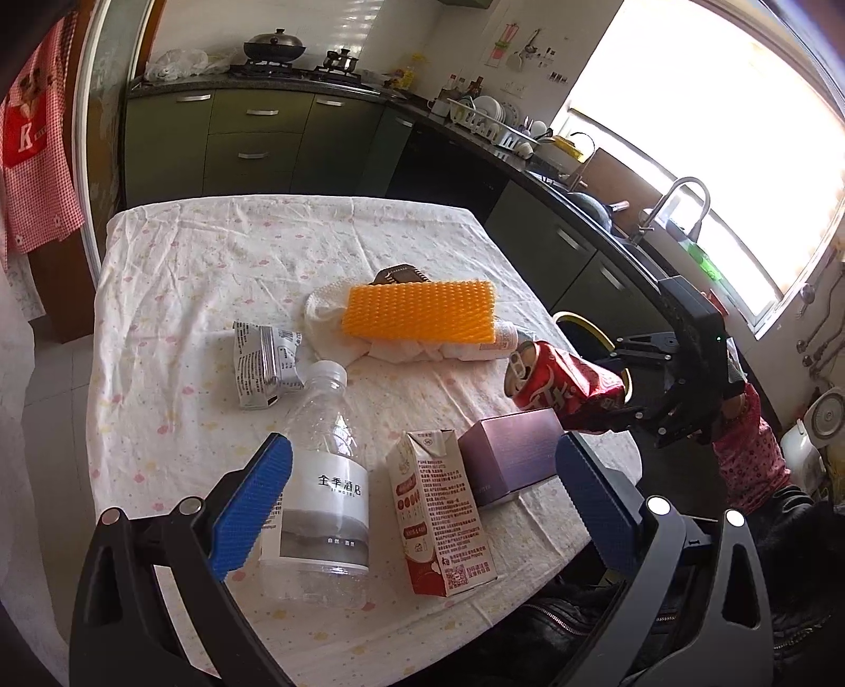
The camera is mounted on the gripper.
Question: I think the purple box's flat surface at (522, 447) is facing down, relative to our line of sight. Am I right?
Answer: No.

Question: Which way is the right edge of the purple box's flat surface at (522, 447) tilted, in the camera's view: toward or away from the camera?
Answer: Away.

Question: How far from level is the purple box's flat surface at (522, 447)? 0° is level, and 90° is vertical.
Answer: 1 degree.

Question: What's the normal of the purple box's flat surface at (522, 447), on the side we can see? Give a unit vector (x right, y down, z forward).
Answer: x=0.36, y=-0.64, z=-0.68

